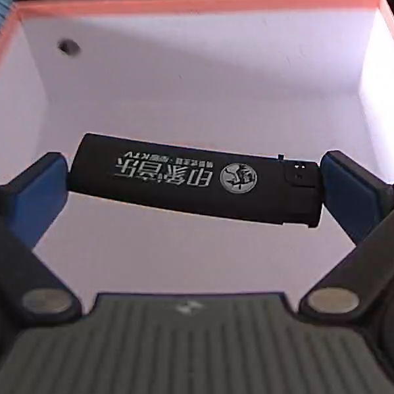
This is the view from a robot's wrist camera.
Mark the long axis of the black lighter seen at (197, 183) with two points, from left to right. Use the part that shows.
(70, 160) and (324, 200)

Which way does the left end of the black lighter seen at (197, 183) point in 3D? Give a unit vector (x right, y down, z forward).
(-0.98, -0.16, 0.09)

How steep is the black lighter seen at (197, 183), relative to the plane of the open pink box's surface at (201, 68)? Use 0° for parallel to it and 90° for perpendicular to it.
8°

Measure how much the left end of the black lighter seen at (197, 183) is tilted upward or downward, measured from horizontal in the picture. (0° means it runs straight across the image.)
Up by 9°

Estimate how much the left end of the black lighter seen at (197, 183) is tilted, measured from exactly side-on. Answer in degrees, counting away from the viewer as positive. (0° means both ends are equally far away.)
6

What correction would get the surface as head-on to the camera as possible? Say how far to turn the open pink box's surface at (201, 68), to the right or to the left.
Turn it right by 3°

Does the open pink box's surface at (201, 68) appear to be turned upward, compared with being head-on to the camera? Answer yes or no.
No

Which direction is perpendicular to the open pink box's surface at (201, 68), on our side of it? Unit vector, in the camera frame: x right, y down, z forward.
(-0.05, 0.78, -0.62)

